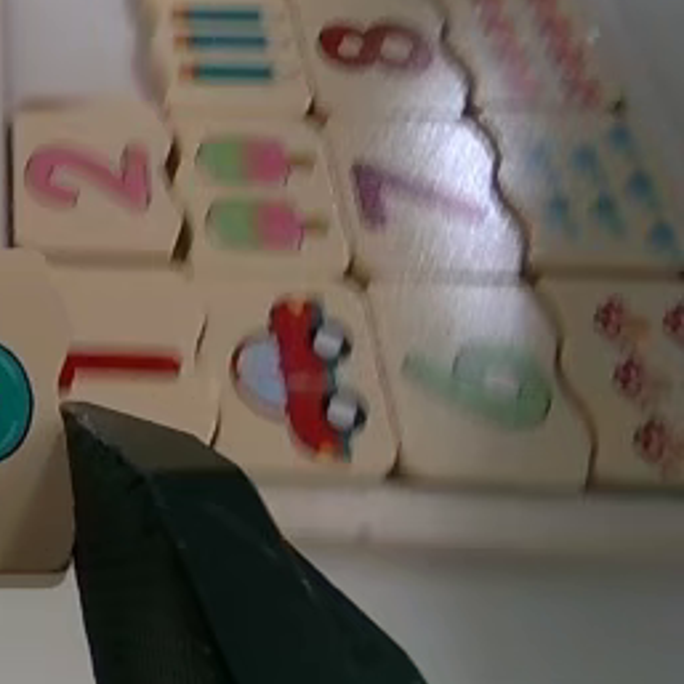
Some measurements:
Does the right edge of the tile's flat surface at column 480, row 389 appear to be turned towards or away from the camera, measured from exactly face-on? away
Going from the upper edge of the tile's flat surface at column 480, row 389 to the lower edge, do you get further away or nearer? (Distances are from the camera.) nearer
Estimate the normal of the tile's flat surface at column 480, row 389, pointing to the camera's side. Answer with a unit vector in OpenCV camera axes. [0.37, -0.49, -0.79]
